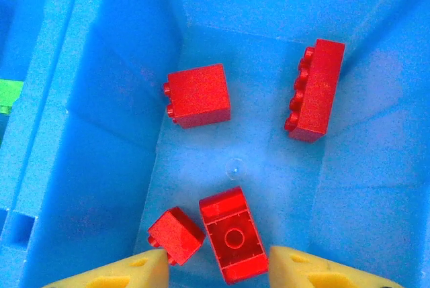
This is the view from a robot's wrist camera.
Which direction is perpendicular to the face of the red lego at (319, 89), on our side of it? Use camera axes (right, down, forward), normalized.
[-0.10, -0.18, -0.98]
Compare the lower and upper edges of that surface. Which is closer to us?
lower
